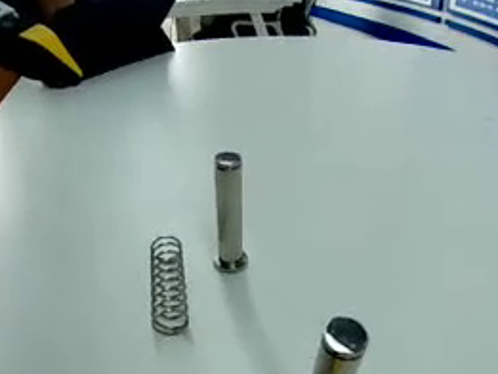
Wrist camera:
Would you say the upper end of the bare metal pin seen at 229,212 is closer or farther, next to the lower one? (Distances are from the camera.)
Closer.
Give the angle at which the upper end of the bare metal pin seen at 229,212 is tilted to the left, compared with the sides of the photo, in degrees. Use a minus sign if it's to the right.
1
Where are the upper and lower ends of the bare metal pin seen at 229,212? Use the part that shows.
227,153 and 230,272
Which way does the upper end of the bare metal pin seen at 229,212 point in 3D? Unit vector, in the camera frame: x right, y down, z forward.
(0.01, -0.85, -0.52)
